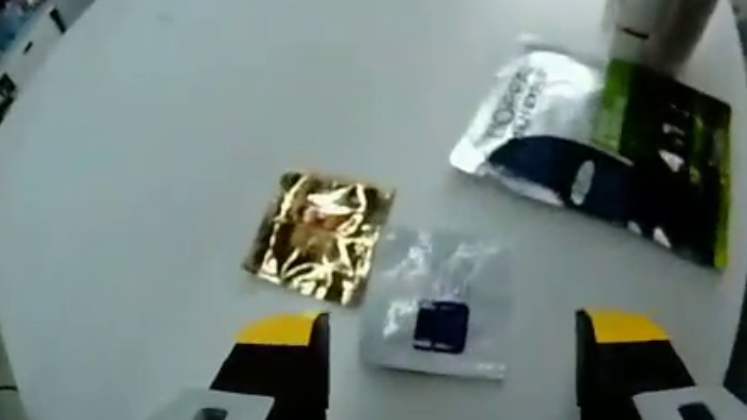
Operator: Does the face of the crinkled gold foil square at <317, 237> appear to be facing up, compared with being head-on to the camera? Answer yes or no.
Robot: yes
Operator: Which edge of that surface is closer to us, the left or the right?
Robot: the right edge
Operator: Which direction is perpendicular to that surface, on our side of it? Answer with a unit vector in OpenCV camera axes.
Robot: x=-0.23, y=-0.41, z=-0.88
